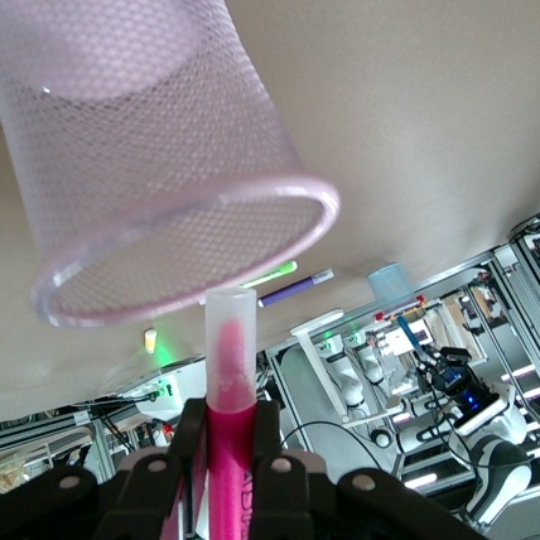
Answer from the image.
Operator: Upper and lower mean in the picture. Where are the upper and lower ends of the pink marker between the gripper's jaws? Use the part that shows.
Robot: [229, 289] and [230, 539]
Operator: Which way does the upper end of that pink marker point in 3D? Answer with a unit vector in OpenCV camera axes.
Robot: [0.00, -1.00, -0.07]
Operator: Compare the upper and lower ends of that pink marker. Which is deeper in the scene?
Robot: the lower end
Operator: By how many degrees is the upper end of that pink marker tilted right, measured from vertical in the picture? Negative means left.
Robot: 0
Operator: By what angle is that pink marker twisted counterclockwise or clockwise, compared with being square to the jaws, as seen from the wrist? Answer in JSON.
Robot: {"direction": "clockwise", "degrees": 1}
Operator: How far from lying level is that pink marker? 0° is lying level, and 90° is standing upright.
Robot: 62 degrees
